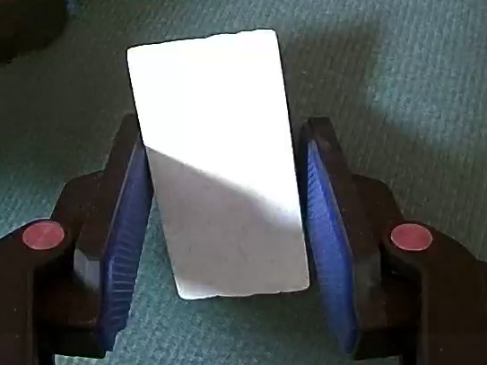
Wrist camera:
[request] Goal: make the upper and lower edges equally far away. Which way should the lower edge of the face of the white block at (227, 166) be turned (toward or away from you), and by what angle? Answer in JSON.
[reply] {"turn": "toward", "degrees": 22}
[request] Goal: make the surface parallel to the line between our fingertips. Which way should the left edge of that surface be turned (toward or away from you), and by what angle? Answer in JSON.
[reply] {"turn": "toward", "degrees": 5}
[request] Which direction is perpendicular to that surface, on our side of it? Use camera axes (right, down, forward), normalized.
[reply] x=-0.05, y=0.40, z=-0.92
